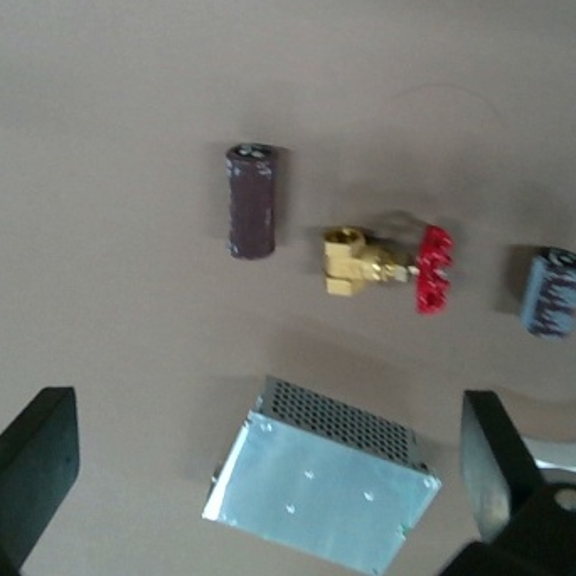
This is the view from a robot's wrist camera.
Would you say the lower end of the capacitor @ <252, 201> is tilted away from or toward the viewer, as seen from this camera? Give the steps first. Ends: lower <252, 258>; upper <252, 143>
Axis, upper to lower (right, down, forward): [-0.01, 0.88, 0.47]
Result: Away from the viewer
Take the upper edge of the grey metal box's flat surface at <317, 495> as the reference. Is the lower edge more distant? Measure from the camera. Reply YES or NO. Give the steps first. Normal (right, down, forward): [-0.09, 0.50, -0.86]
Result: YES
